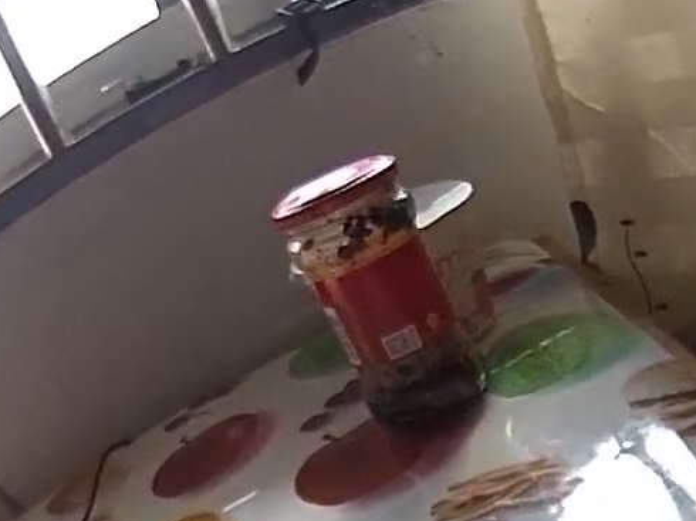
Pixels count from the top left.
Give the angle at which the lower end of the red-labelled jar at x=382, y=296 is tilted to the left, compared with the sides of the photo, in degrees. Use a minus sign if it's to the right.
-24
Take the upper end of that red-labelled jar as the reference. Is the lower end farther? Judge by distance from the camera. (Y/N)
Y
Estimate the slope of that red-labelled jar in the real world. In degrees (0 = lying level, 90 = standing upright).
88°.
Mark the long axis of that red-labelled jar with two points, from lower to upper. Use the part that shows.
x=438, y=421 and x=328, y=172
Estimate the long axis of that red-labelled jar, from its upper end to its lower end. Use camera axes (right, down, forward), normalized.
x=0.41, y=0.89, z=0.22
